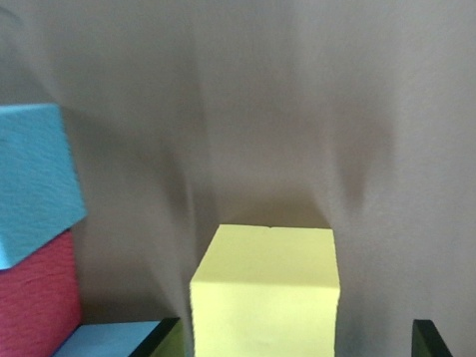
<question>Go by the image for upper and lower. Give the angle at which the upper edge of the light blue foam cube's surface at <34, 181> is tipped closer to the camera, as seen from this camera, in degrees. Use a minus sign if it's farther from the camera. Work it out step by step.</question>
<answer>Normal (right, down, forward): x=0.98, y=-0.09, z=-0.19
Result: -9</answer>
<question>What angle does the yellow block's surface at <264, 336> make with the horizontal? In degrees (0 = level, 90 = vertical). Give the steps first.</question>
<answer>Normal (right, down, forward): x=-0.17, y=0.22, z=-0.96
Up: x=-0.17, y=0.28, z=-0.95
Result: 3°</answer>
